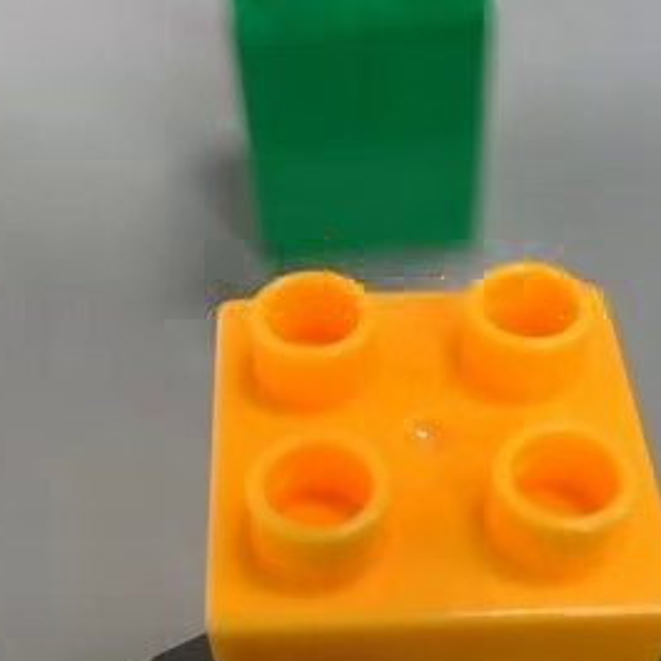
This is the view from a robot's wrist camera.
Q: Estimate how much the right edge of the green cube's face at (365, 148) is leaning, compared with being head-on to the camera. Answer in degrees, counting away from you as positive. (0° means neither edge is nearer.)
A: 5
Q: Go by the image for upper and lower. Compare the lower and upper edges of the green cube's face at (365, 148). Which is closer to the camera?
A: Upper
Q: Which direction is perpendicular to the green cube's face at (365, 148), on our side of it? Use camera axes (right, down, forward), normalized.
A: [0.05, 0.67, -0.74]
